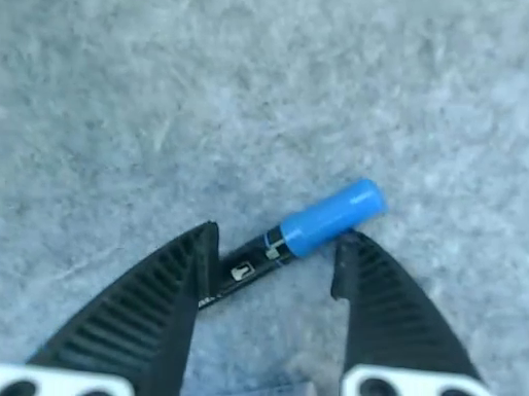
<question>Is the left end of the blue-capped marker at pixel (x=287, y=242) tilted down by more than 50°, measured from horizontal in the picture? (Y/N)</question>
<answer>N</answer>
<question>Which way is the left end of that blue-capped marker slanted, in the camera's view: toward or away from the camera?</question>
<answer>away</answer>
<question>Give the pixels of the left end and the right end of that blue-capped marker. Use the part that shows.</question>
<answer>(x=194, y=296) and (x=379, y=190)</answer>
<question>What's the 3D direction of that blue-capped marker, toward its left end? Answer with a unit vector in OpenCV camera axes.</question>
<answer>[-0.80, 0.49, 0.35]</answer>
